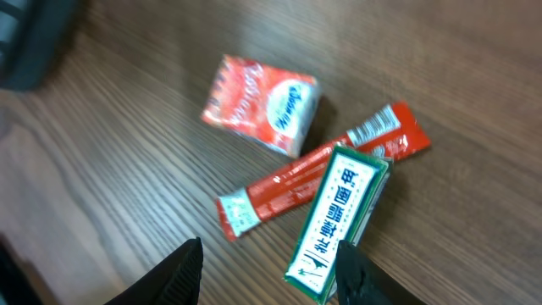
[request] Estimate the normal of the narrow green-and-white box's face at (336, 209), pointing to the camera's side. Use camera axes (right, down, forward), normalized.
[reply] x=-0.47, y=0.00, z=-0.88
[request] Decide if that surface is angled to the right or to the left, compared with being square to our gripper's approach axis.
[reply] Left.
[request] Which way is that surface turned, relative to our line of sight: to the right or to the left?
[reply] Left.
